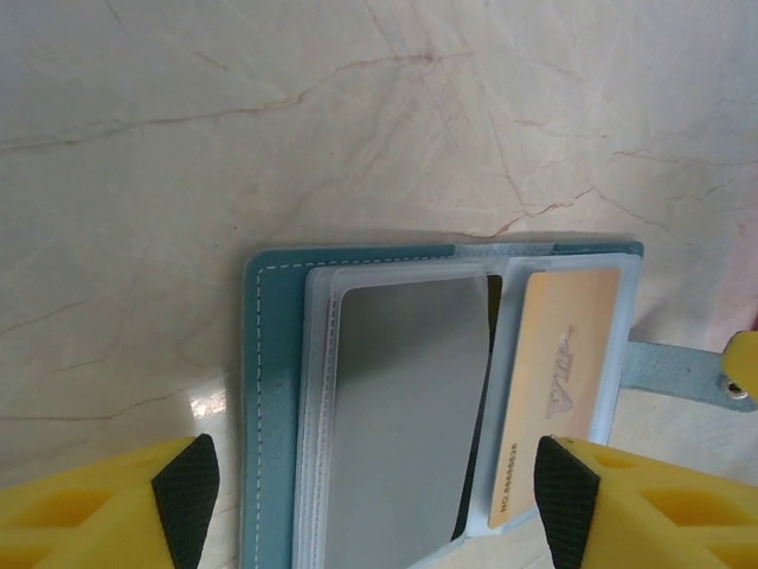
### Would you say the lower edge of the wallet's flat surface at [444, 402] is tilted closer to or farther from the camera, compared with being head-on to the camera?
Farther

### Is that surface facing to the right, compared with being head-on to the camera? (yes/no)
Yes

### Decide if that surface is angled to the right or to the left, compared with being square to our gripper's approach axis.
Right

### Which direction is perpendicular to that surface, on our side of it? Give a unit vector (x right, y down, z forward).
x=0.54, y=0.21, z=-0.82

